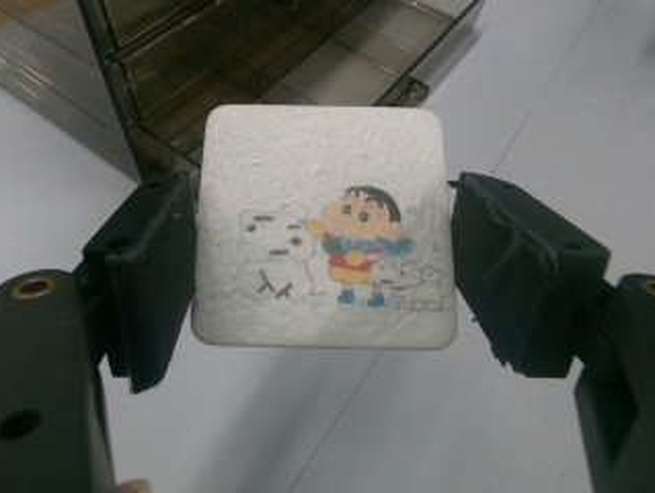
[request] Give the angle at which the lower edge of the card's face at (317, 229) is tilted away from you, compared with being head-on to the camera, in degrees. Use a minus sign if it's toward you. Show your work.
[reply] Normal (right, down, forward): [0.07, -0.27, -0.96]
Result: -18
